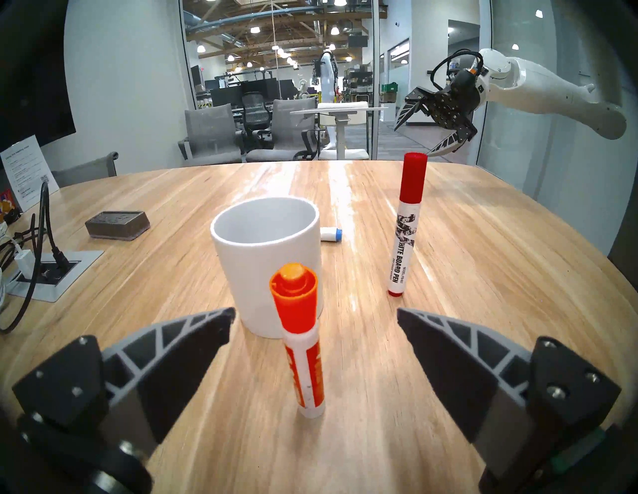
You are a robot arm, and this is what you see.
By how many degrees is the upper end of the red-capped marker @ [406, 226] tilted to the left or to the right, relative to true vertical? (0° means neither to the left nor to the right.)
left by 1 deg
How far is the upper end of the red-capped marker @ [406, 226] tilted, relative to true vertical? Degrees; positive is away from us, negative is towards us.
2
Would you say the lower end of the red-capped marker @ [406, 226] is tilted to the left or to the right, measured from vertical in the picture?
left
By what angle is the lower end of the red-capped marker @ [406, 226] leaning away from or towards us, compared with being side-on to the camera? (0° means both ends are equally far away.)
away by 28 deg
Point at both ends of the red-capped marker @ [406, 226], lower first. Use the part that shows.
[394, 296] and [416, 152]
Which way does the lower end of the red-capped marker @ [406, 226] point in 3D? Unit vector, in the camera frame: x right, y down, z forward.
(0.04, 0.85, 0.52)
